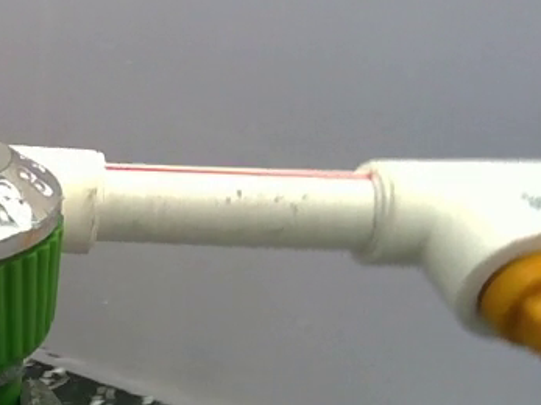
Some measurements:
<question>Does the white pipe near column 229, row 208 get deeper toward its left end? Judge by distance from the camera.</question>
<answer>No</answer>
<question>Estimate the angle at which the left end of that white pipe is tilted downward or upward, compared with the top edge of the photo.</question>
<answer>3 deg up</answer>
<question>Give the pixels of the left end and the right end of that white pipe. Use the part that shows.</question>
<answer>column 99, row 202 and column 374, row 215</answer>
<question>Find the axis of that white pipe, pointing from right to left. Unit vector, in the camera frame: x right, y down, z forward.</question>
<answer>(-0.94, -0.07, -0.33)</answer>
